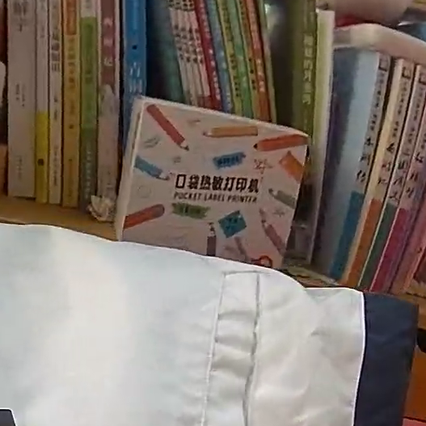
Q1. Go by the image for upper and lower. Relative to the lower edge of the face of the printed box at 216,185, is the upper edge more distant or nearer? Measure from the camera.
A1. Nearer.

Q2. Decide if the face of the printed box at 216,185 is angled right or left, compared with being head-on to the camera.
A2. Right.

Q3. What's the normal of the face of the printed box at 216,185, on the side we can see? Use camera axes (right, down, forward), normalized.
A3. x=0.22, y=0.22, z=-0.95

